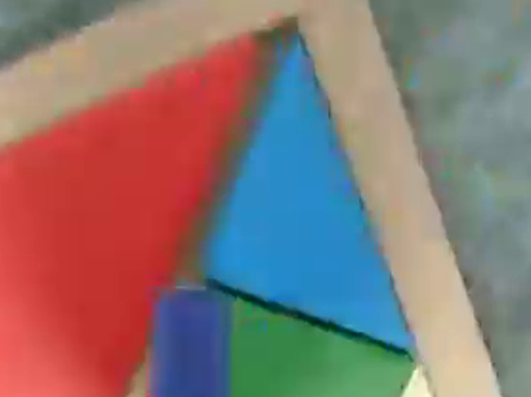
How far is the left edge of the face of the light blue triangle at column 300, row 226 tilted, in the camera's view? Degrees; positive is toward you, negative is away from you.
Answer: 3
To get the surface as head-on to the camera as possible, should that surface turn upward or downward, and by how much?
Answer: Turn it 13° up
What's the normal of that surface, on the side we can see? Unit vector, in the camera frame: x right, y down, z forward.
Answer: (0.01, 0.19, -0.98)
